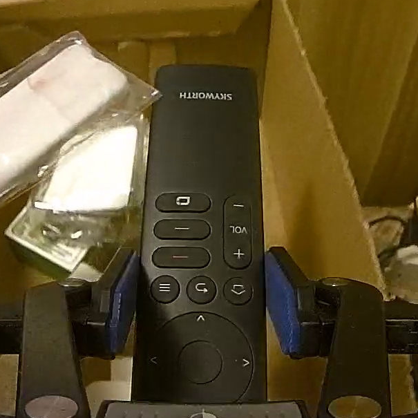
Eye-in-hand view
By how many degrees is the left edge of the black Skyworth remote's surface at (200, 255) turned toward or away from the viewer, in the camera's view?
1 deg toward the viewer.
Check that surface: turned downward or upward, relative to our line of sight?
Upward.
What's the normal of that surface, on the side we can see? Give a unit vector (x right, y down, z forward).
(0.04, -0.44, -0.90)
